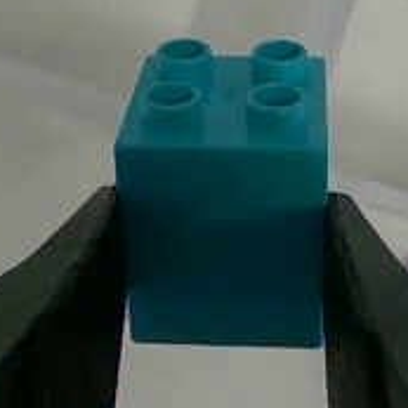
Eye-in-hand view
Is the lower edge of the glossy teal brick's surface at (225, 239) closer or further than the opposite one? Further.
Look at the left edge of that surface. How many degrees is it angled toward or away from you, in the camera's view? 5 degrees away.
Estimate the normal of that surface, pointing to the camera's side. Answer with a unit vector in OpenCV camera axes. x=-0.08, y=0.57, z=-0.82
